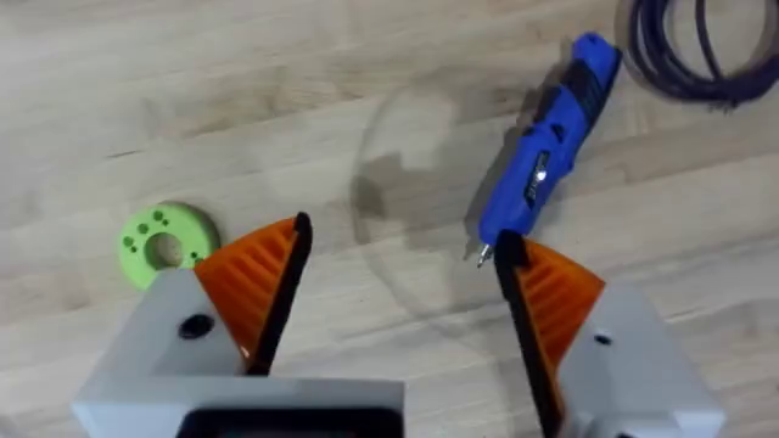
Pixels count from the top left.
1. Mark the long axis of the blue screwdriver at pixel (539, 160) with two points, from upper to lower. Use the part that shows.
(613, 41) and (474, 263)
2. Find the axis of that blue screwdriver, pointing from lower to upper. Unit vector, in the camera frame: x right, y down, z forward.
[0.51, -0.85, -0.11]
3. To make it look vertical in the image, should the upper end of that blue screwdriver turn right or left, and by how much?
Turn it left by 32°
